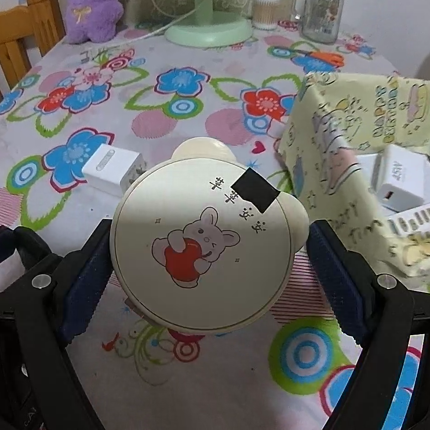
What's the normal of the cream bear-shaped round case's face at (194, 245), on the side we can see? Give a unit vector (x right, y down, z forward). [0.13, -0.24, -0.96]
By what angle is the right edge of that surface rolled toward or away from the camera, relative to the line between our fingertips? Away by 7°.
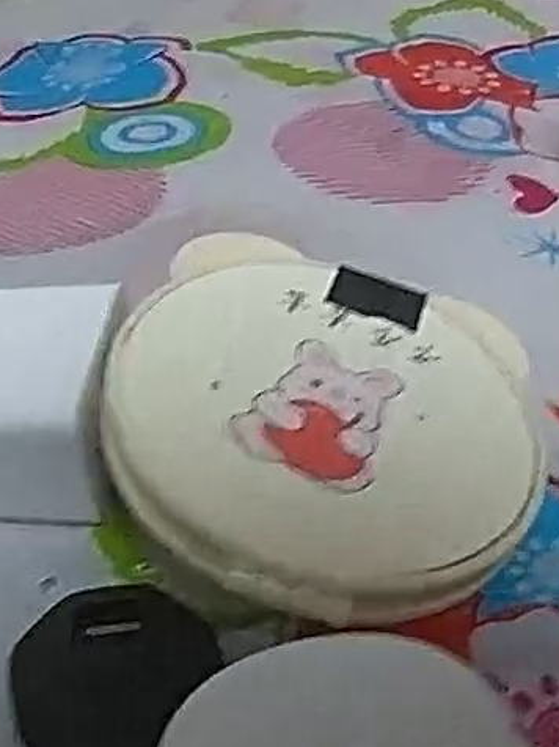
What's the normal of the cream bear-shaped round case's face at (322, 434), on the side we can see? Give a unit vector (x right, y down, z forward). [0.19, -0.72, -0.67]
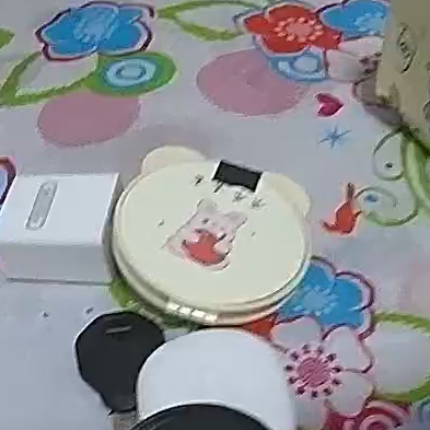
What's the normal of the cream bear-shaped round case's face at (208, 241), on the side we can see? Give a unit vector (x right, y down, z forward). [0.17, -0.68, -0.71]
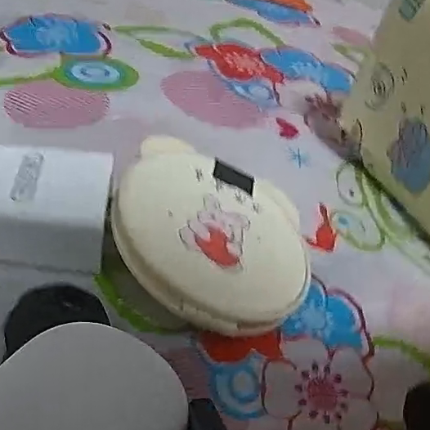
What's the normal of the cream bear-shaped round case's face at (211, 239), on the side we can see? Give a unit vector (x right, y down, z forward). [0.44, -0.66, -0.60]
